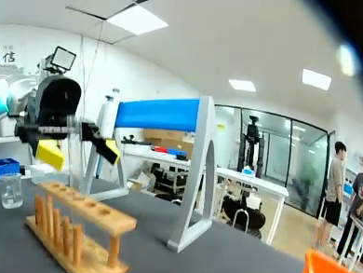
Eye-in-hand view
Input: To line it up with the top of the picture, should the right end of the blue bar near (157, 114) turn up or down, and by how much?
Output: turn it up by 1 degree
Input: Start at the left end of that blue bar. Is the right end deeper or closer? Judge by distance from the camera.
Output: closer
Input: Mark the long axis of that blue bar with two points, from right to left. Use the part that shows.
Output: (200, 116) and (114, 115)
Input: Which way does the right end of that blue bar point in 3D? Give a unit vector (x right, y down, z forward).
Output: [0.87, 0.07, -0.49]
